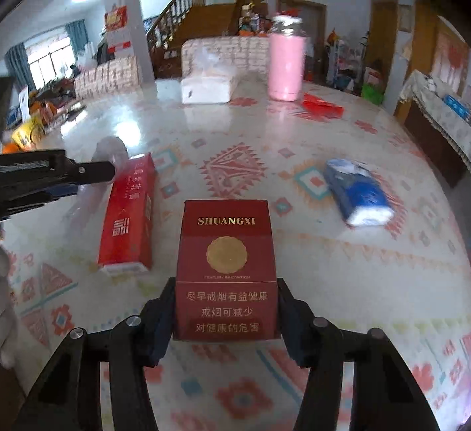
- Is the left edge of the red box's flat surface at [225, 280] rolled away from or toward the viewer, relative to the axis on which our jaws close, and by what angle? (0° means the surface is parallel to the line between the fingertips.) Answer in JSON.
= {"direction": "away", "degrees": 1}
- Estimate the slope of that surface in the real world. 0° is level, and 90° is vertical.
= 10°
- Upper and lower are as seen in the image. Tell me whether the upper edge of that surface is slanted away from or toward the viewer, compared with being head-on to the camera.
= away
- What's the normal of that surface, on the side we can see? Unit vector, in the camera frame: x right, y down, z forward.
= (0.03, -0.46, -0.89)
